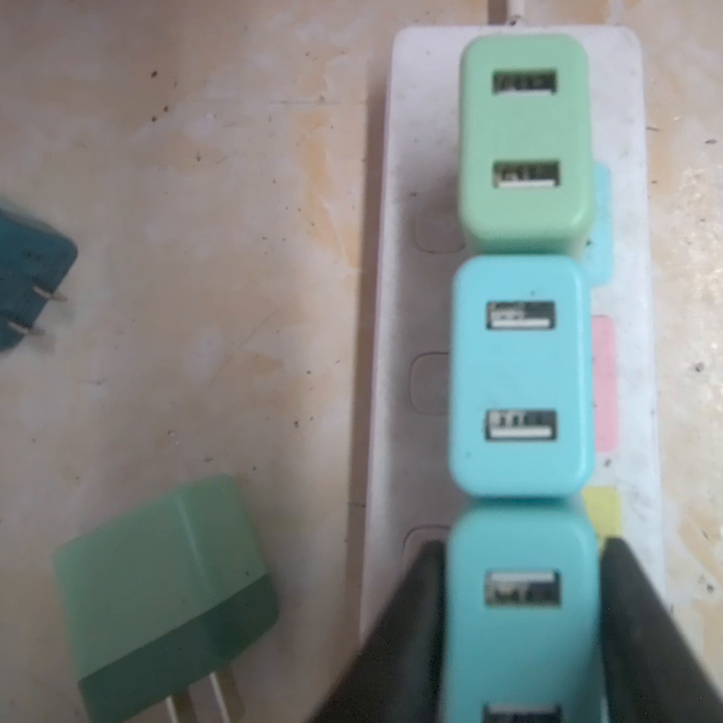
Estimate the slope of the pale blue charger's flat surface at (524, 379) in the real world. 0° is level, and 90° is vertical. 2 degrees
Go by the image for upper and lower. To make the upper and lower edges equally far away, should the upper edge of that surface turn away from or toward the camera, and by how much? turn it toward the camera by 2 degrees
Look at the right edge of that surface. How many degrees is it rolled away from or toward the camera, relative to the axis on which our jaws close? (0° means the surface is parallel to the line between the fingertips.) 0 degrees
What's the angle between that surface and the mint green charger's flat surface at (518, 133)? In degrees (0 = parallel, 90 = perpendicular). 1 degree
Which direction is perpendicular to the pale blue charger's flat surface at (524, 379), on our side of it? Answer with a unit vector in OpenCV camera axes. [-0.31, -0.08, -0.95]
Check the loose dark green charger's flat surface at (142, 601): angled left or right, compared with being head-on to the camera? left
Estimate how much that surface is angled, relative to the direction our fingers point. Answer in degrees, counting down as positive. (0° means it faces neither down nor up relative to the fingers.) -38
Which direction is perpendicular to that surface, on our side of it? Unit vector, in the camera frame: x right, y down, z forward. [-0.35, -0.09, -0.93]
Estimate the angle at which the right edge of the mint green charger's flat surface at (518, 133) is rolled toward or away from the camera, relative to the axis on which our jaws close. toward the camera by 1 degree
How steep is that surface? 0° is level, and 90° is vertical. 2 degrees
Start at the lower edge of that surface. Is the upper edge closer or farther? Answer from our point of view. farther
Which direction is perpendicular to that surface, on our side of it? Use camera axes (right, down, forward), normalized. [-0.33, -0.10, -0.94]
